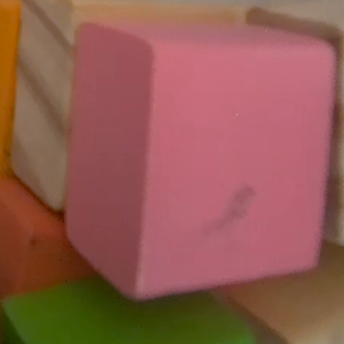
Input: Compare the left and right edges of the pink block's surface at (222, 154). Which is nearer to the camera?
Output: left
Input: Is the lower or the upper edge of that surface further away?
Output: lower
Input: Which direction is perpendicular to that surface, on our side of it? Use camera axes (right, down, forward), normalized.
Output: x=0.66, y=0.34, z=-0.67
